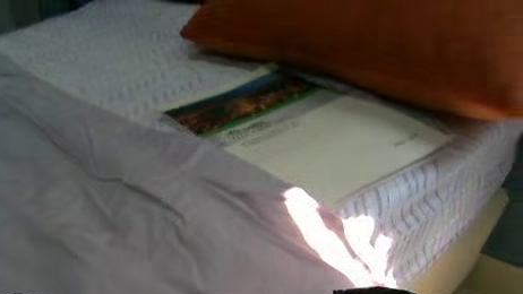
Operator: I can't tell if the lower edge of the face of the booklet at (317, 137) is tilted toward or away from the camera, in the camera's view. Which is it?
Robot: Toward the camera.
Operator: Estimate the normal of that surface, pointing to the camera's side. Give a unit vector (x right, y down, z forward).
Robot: (0.00, -0.87, -0.49)
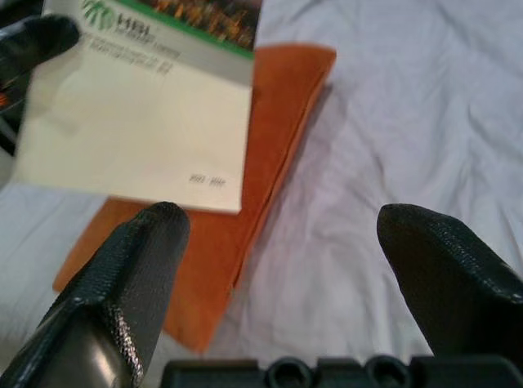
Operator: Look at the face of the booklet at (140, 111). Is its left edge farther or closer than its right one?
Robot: Closer.
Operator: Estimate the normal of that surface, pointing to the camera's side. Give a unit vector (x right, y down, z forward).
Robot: (0.58, -0.03, -0.82)
